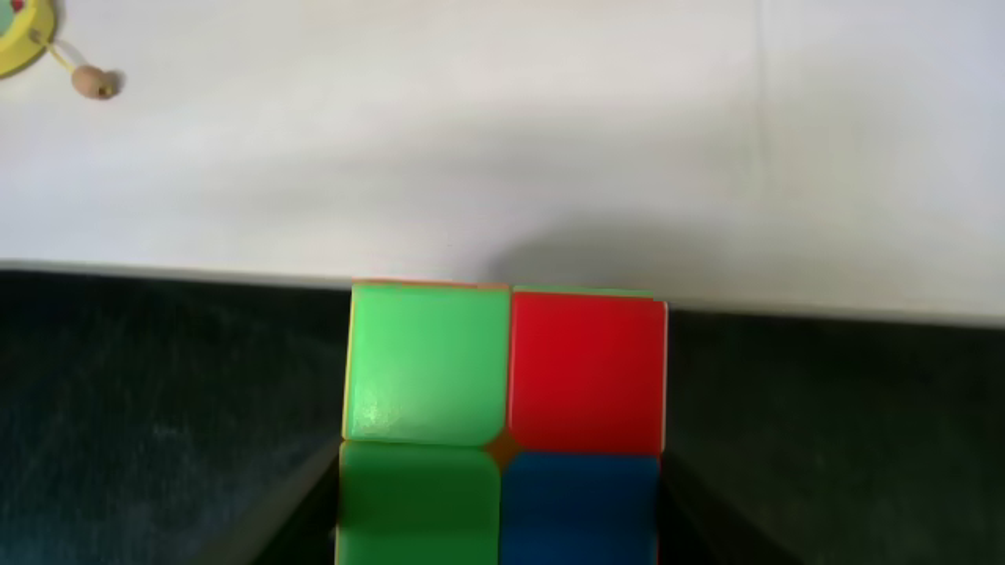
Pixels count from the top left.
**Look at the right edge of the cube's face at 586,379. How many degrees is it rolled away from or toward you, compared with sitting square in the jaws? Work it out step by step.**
Normal (right, down, forward): x=0.03, y=-0.09, z=-1.00
Line between the fingertips: x=1.00, y=0.02, z=0.00
Result: 2 deg away.

